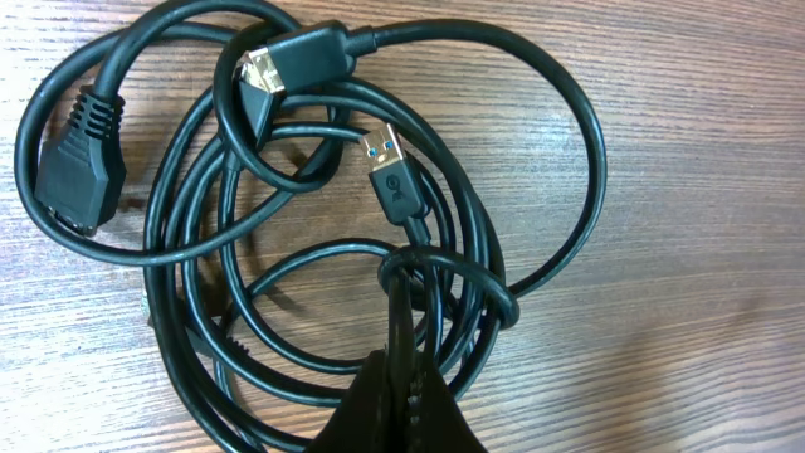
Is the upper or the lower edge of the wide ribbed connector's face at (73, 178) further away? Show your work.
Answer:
Normal (right, down, forward): (-0.08, 0.28, -0.96)
Result: Lower.
